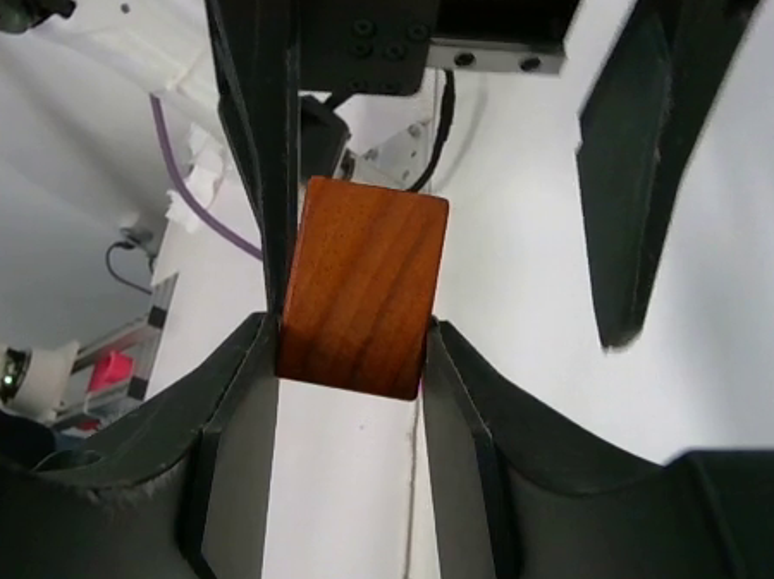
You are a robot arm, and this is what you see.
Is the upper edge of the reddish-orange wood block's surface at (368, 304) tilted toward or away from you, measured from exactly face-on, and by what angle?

Away from me by 2 deg.

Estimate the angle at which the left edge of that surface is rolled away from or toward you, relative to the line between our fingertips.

Away from me by 1 deg.

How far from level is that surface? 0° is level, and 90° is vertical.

52 deg.

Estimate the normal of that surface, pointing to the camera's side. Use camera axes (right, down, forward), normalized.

[0.03, -0.06, -1.00]

